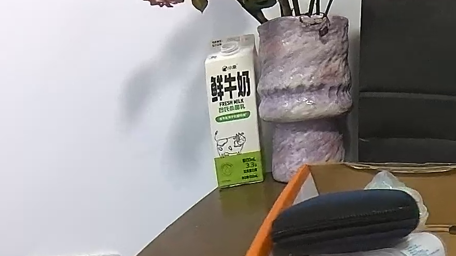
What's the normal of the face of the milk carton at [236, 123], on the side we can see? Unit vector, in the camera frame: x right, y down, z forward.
[-0.19, 0.10, -0.98]

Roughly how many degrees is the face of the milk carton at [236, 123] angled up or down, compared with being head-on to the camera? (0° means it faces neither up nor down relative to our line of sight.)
Down by 5 degrees

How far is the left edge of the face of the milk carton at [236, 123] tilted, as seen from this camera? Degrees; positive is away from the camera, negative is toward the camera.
10

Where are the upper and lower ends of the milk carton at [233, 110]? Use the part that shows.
[229, 36] and [241, 185]

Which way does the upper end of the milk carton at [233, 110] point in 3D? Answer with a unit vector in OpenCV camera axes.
[-0.14, -0.99, -0.07]

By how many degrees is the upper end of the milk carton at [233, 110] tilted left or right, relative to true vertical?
Right by 1 degree

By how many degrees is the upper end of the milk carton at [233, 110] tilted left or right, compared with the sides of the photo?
Left by 5 degrees

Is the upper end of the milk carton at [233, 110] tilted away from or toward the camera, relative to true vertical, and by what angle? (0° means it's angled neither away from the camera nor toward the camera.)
Away by 2 degrees

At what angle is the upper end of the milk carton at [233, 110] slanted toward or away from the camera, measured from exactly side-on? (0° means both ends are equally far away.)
Toward by 2 degrees

